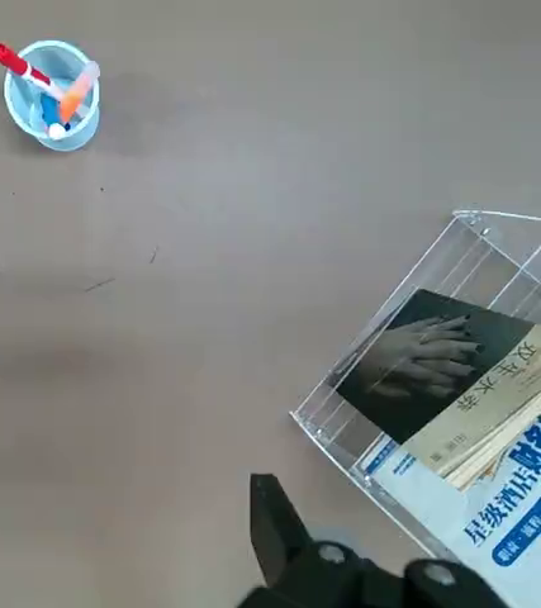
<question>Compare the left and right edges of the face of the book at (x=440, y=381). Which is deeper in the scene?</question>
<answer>the left edge</answer>
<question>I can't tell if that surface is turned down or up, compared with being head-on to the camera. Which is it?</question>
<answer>up</answer>
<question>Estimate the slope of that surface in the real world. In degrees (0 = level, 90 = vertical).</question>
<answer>83°</answer>
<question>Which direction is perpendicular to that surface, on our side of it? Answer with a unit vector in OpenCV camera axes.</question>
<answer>(-0.64, -0.64, -0.41)</answer>
